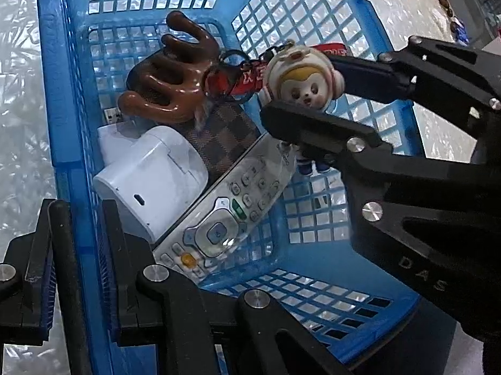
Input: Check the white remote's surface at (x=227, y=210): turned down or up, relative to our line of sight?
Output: down
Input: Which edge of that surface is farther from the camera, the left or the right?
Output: the right edge
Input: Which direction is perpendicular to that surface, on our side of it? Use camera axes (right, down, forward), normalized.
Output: x=0.60, y=0.17, z=-0.78
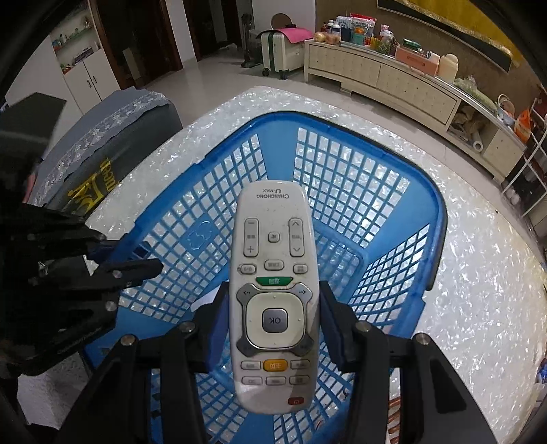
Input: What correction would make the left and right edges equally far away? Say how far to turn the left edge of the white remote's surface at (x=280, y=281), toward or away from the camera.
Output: turn it away from the camera by 4°
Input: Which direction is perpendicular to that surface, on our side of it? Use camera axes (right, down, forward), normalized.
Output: x=0.04, y=-0.42, z=-0.91
